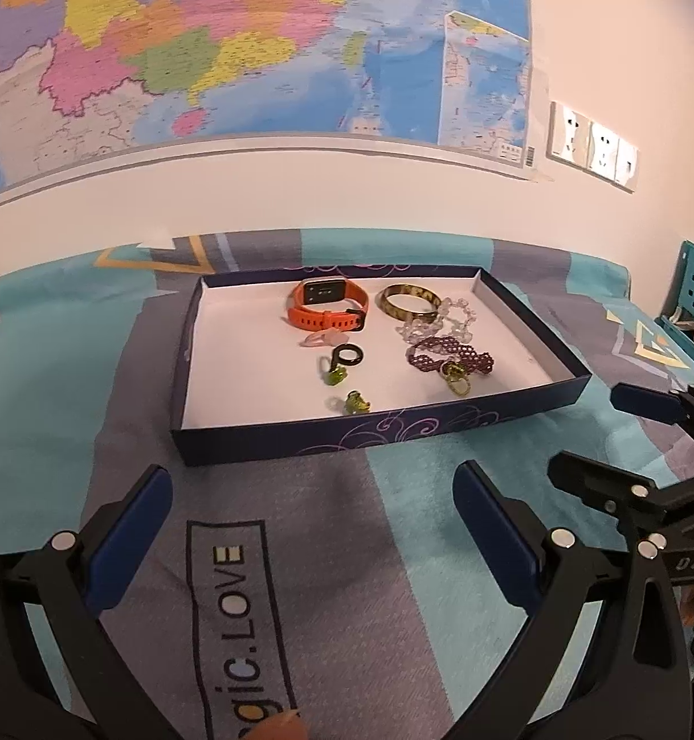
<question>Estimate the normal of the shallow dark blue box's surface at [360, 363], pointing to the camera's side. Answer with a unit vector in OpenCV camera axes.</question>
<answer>(0.10, -0.75, -0.66)</answer>
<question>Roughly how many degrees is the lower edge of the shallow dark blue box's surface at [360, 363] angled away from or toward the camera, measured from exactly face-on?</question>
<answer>toward by 50 degrees</answer>
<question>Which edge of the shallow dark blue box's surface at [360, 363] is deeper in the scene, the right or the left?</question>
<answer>right</answer>
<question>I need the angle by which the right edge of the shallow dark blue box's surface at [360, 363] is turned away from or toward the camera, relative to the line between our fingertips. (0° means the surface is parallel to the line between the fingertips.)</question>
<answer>away by 1 degree</answer>
